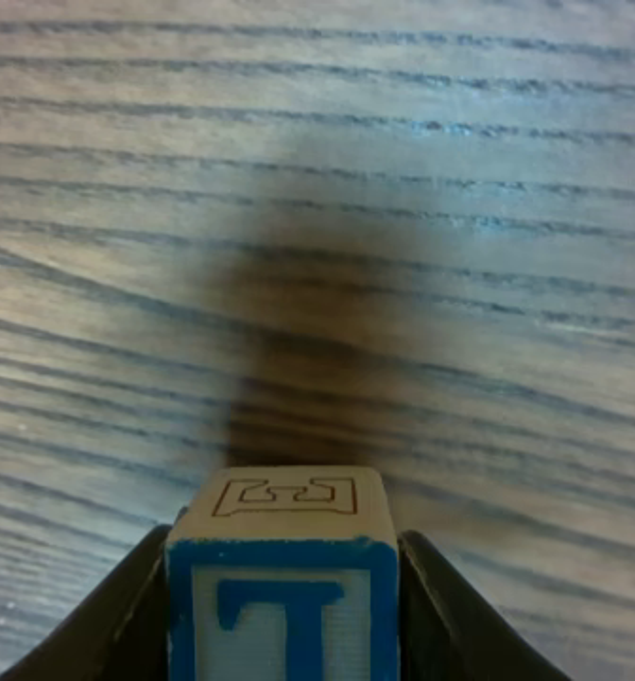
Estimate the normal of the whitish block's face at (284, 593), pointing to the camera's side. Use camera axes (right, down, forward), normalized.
x=0.02, y=0.10, z=-1.00
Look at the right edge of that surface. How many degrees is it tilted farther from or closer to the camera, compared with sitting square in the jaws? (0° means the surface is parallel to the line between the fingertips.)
closer to the camera by 1 degree
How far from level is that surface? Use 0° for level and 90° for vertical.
4 degrees
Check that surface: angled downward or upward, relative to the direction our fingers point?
upward
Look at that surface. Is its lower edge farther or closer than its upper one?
farther
